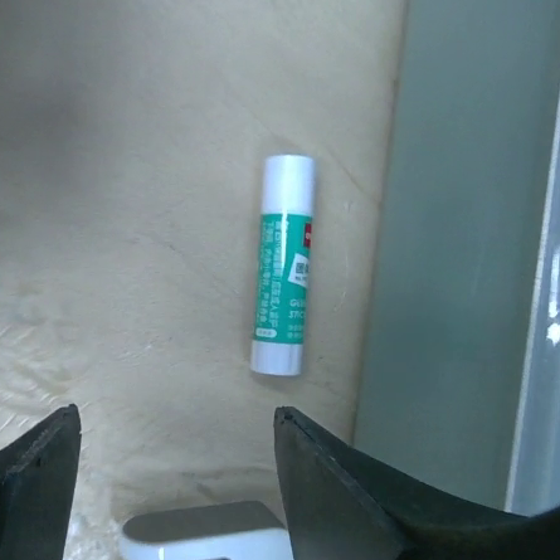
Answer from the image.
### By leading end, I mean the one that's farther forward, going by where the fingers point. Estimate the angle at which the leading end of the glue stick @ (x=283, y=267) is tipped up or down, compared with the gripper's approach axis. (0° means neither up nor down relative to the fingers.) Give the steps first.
Ends: upper (x=292, y=155); lower (x=275, y=375)
Axis, lower to upper (right, down, forward): (0.08, -1.00, 0.03)
Fingers: (-0.12, -0.69, 0.71)
Result: Up by 46°.

